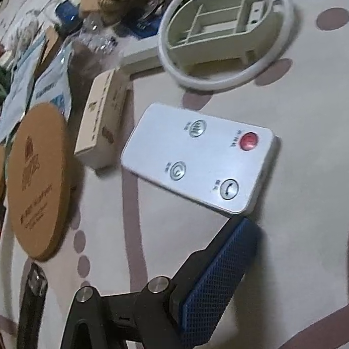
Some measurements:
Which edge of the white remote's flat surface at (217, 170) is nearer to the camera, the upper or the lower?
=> lower
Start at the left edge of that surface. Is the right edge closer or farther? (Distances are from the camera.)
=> closer
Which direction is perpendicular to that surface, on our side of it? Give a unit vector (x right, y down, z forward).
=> [-0.57, -0.39, -0.72]
